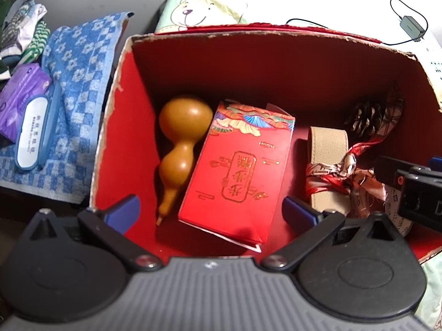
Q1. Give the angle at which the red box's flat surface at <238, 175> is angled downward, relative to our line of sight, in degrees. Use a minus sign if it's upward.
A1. -15

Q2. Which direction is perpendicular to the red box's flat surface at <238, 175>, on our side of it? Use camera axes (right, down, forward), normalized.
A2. (-0.02, -0.31, -0.95)

